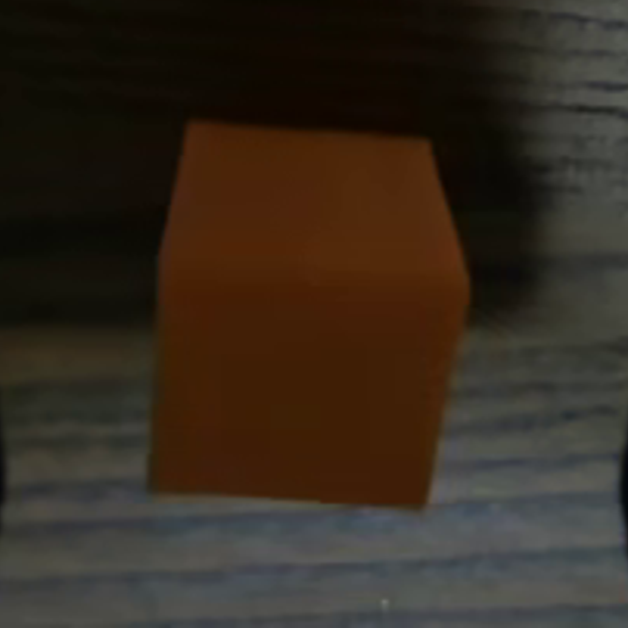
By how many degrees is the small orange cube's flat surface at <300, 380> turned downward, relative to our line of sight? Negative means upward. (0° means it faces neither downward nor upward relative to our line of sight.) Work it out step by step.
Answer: Normal (right, down, forward): x=0.03, y=0.54, z=-0.84
Result: 36
